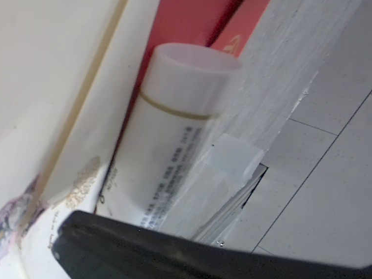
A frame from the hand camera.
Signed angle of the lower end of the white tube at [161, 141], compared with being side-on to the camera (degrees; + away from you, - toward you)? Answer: 32
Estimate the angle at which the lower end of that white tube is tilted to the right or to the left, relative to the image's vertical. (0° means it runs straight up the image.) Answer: Left by 25°
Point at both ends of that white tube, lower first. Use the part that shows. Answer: [121, 226] and [205, 47]
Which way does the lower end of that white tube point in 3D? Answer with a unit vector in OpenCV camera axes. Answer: (-0.36, 0.80, 0.48)
